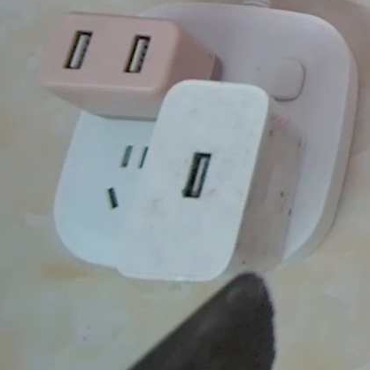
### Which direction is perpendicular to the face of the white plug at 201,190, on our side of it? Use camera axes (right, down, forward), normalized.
x=-0.42, y=-0.18, z=-0.89

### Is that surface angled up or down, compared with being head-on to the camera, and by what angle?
11 deg up

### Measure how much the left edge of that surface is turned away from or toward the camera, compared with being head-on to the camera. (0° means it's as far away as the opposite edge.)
24 deg away from the camera

